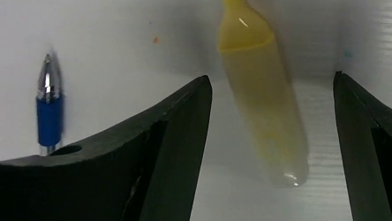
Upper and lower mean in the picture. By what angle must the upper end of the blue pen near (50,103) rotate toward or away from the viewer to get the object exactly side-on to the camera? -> turn it 36 degrees away from the viewer
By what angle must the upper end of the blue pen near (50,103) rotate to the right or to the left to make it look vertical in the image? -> turn it 1 degree to the right
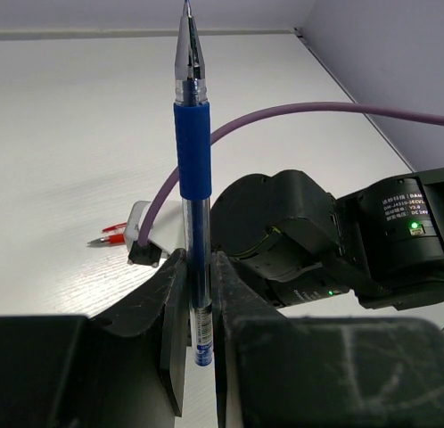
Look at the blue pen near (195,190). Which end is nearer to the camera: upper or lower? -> the upper end
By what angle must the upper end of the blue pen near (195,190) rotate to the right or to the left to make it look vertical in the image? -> turn it 2 degrees to the right
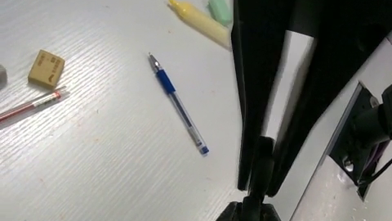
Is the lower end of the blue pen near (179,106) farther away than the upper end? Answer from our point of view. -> no
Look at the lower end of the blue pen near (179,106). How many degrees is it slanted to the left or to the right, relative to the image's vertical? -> 29 degrees to the right
